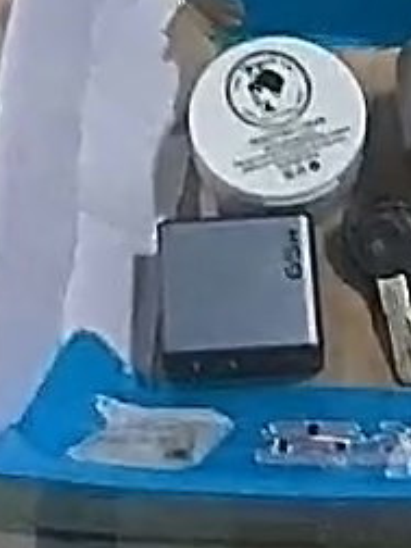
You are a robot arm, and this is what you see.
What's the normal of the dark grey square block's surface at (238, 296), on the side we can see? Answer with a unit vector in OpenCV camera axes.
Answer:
x=-0.08, y=-0.35, z=-0.93
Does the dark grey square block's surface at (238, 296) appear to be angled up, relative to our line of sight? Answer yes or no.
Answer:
yes
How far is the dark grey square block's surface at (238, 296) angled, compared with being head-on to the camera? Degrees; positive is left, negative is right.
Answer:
4
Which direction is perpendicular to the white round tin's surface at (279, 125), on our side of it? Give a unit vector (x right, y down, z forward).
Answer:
x=-0.06, y=-0.32, z=-0.95
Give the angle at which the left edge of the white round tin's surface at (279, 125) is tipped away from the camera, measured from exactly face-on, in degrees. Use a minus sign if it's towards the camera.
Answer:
1
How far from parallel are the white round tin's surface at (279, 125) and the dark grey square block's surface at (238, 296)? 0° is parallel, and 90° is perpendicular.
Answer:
2°
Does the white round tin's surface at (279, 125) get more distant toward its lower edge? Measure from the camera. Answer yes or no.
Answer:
no
